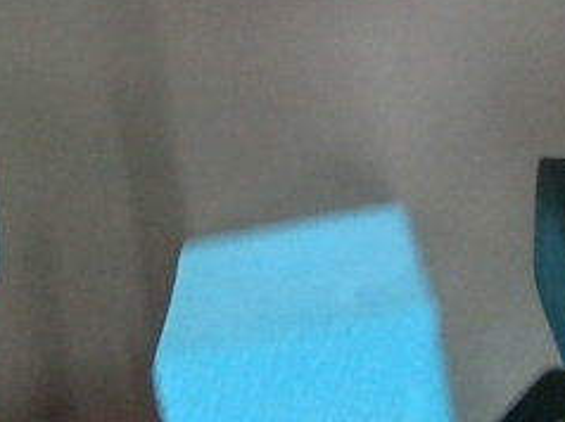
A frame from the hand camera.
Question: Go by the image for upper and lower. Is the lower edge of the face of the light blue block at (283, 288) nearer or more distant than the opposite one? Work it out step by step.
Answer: Normal (right, down, forward): (-0.15, -0.95, -0.26)
Result: Nearer

